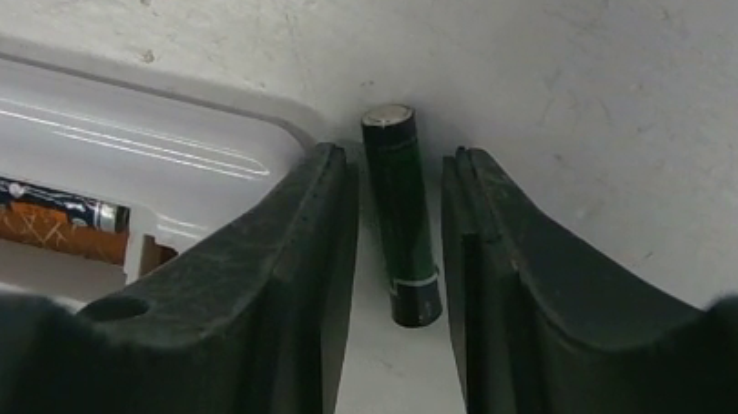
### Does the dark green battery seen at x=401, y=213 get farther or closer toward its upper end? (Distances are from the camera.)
closer

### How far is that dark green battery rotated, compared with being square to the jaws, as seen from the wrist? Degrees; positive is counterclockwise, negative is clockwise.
8

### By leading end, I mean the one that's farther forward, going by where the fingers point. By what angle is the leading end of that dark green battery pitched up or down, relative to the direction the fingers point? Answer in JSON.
{"direction": "up", "degrees": 61}

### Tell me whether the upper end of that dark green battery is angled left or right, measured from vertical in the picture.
left

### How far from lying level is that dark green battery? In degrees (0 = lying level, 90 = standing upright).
2°

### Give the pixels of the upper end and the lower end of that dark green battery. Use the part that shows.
x=385, y=105 and x=418, y=327

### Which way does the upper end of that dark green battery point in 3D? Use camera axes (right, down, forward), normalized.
[-0.15, -0.85, -0.50]

